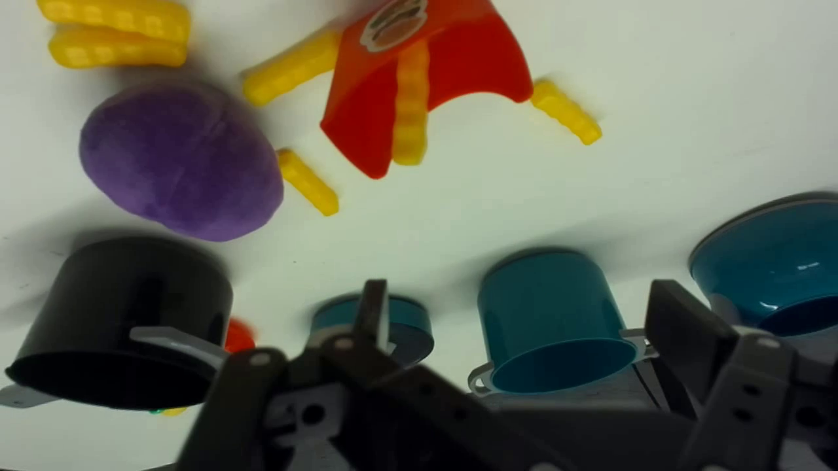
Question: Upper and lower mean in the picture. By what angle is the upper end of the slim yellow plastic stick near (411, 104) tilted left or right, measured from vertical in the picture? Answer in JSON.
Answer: {"direction": "right", "degrees": 4}

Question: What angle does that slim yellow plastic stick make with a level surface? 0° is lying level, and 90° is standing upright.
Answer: 50°

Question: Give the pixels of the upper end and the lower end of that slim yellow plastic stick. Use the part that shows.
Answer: (416, 40) and (406, 165)

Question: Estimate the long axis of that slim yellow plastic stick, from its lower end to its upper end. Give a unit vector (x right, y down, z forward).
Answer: x=0.08, y=-1.00, z=-0.05

